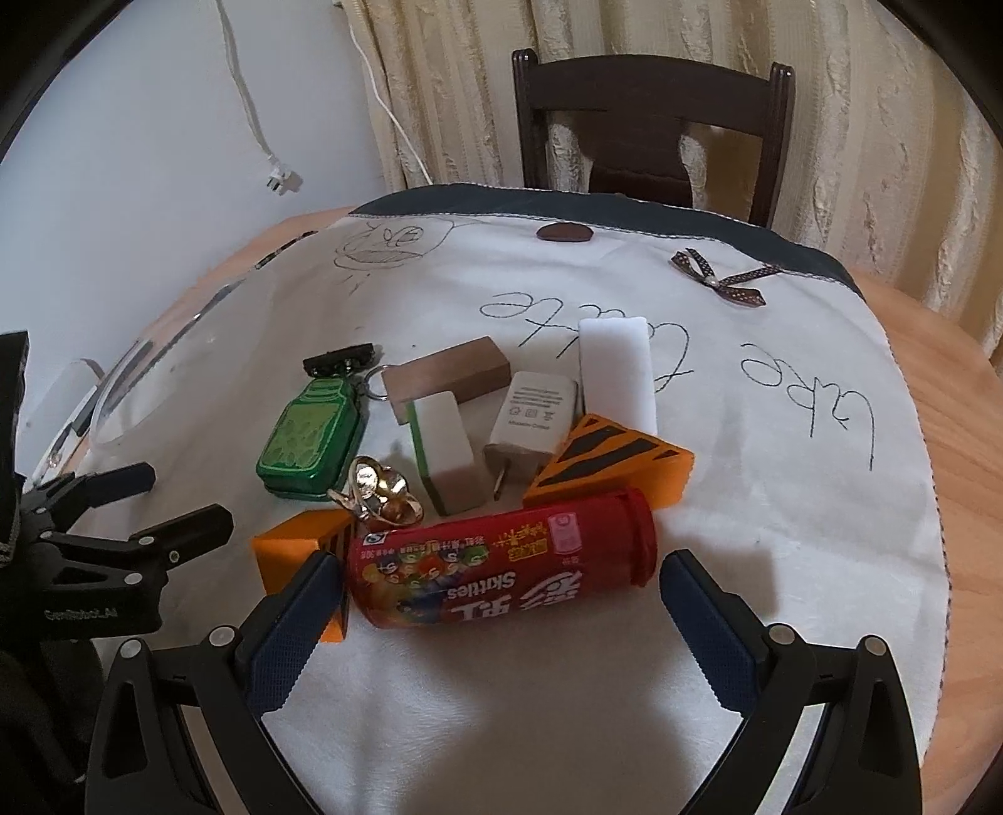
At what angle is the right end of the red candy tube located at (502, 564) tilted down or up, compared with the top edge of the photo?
11 deg up.
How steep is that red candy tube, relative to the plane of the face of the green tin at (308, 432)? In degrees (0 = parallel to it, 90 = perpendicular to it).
1 deg.
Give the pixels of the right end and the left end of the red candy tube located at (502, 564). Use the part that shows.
(654, 527) and (349, 588)
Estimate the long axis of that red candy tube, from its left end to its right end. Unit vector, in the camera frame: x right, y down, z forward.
[0.98, -0.20, 0.04]
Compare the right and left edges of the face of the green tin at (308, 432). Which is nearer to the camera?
Right.
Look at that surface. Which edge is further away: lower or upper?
Upper.
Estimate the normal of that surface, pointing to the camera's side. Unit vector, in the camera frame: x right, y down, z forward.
[-0.09, -0.70, -0.71]
